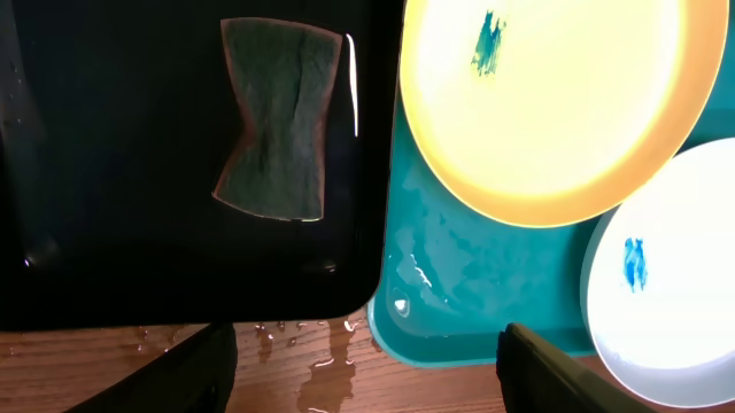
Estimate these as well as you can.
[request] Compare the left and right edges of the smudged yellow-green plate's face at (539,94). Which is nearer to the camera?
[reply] Left.
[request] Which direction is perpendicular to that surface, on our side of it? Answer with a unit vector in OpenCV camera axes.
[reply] [0.17, 0.28, -0.95]
